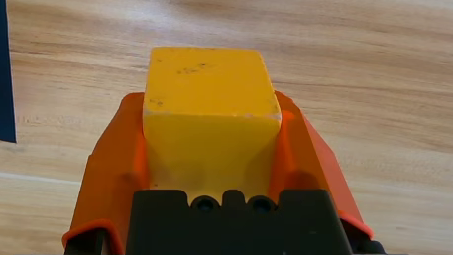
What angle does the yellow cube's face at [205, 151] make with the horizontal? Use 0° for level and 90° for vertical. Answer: 4 deg
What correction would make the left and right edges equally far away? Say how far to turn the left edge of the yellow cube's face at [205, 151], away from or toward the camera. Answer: Turn it away from the camera by 1 deg
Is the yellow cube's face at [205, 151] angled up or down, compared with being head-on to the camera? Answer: Down
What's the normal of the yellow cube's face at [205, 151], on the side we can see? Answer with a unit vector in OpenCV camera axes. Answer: x=0.06, y=0.61, z=-0.79
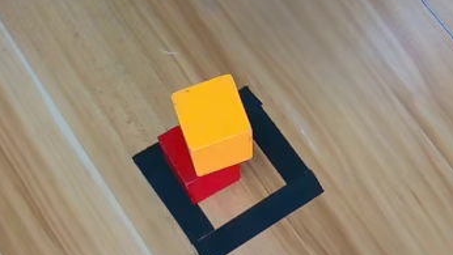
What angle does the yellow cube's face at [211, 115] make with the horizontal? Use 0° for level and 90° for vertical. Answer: 0 deg
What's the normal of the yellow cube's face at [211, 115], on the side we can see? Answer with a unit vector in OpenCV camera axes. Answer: x=-0.06, y=-0.46, z=-0.89
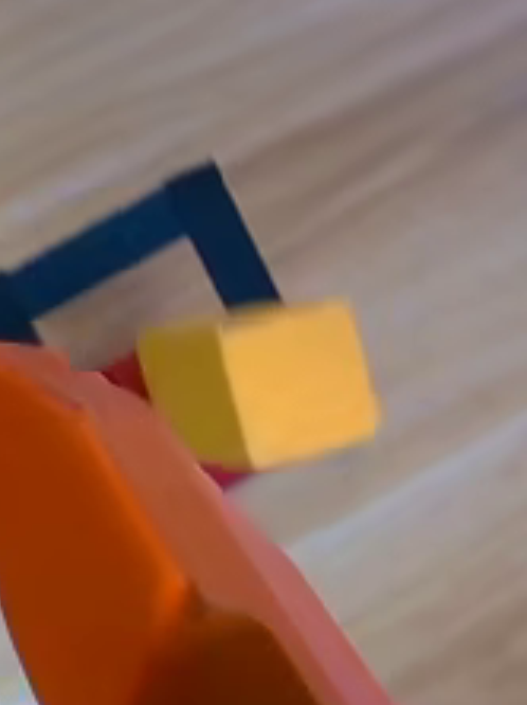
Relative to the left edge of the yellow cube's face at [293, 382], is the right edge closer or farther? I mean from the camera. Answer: Farther
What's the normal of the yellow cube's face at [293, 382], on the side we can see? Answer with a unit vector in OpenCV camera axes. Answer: x=0.57, y=0.01, z=-0.82
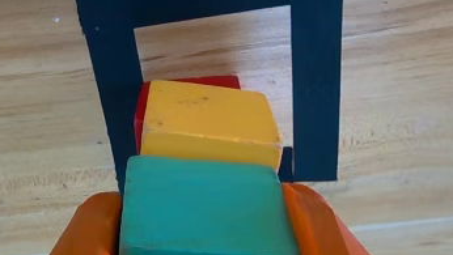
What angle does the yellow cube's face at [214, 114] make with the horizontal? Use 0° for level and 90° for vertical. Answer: 86 deg
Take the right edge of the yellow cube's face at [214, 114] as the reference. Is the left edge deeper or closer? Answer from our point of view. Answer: Closer
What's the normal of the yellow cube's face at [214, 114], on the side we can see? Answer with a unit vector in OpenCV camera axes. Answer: x=0.18, y=-0.86, z=-0.48
